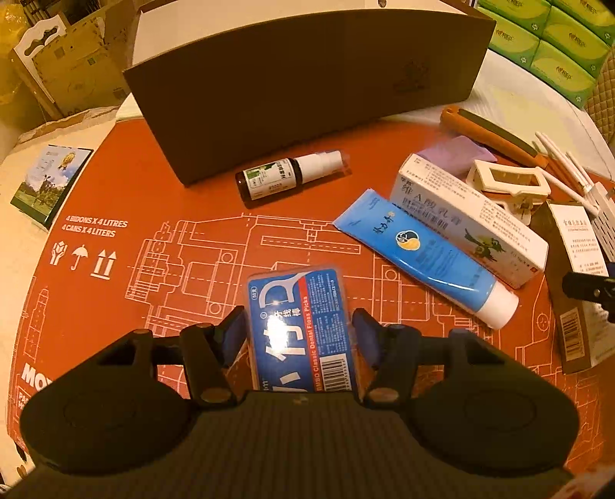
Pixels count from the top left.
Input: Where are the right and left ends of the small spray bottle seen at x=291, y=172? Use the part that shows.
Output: x=345, y=157 and x=238, y=189
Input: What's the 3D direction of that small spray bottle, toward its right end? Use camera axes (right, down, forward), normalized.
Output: [0.91, -0.34, 0.24]
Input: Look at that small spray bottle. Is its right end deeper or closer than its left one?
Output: deeper
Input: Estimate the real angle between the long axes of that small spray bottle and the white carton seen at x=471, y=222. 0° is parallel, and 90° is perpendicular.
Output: 63 deg
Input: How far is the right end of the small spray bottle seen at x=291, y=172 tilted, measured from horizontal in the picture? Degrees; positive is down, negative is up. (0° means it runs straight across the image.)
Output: -17
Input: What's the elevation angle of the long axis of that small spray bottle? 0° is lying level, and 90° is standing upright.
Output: 5 deg
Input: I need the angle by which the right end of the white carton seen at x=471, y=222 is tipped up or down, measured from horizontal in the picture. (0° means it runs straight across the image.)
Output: down by 35 deg
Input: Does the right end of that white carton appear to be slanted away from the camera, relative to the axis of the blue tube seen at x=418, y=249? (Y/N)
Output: Y
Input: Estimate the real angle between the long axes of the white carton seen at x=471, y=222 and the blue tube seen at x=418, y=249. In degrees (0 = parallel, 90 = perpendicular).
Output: 15 deg
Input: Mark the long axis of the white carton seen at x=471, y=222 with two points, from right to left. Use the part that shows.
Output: x=540, y=275 and x=396, y=175
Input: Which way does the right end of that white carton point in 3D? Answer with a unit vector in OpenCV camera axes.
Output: [0.79, 0.55, -0.28]
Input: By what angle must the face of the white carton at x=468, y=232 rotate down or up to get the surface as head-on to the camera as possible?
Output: turn it up by 45 deg
